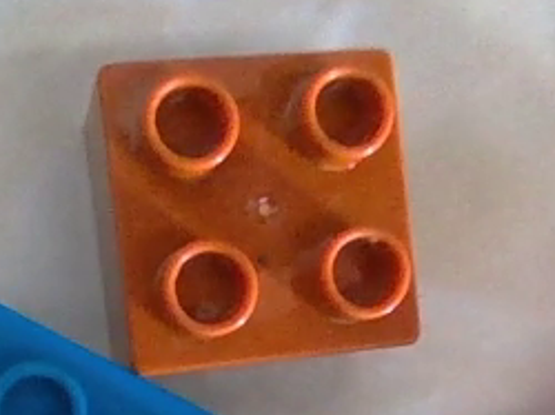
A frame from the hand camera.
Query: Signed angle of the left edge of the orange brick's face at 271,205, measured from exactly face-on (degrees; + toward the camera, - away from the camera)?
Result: 14
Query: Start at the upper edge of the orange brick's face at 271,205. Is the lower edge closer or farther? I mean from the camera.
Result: Closer
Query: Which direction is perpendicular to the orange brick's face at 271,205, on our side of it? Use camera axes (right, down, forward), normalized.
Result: [0.25, -0.20, -0.95]
